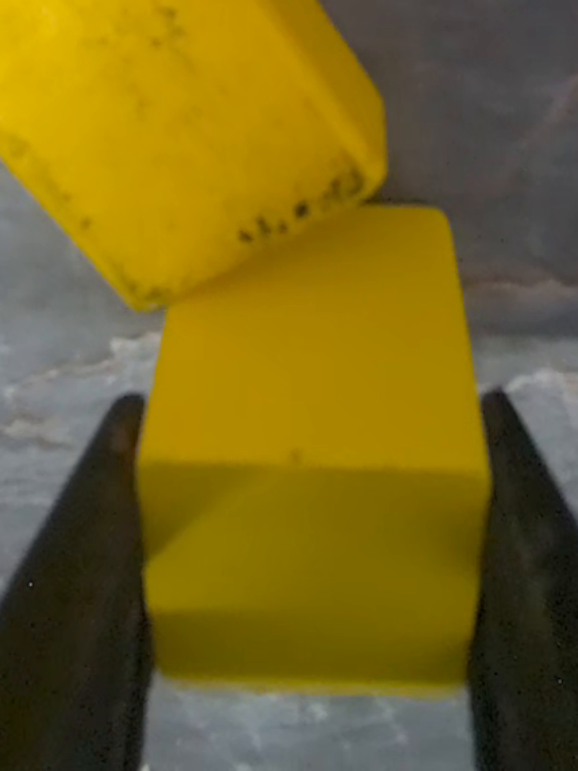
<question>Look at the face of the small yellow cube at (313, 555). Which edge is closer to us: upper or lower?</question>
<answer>upper</answer>
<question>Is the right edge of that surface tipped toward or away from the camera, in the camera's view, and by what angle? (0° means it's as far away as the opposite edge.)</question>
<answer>2° toward</answer>
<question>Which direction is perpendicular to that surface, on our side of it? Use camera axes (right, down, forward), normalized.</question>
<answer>x=-0.04, y=0.68, z=-0.73</answer>
